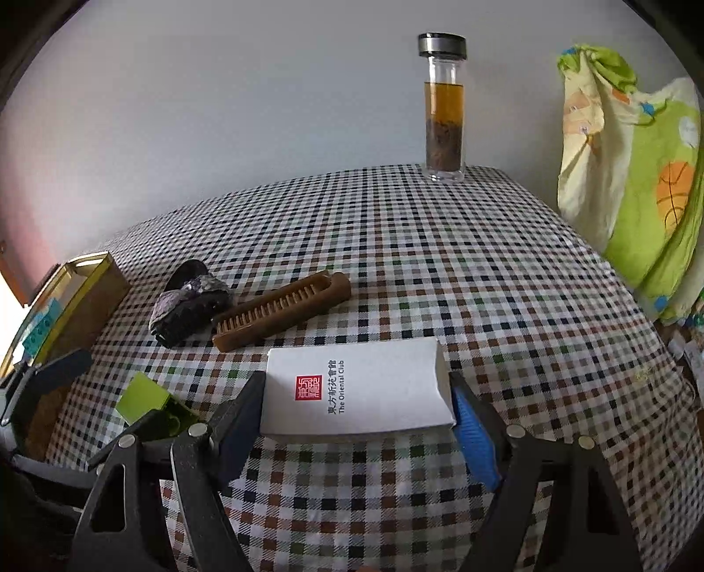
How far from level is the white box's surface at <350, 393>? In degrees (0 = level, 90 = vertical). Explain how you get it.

Normal (right, down, forward): x=-0.11, y=-0.66, z=-0.74
Up: x=-0.10, y=-0.74, z=-0.67
Result: 6 degrees

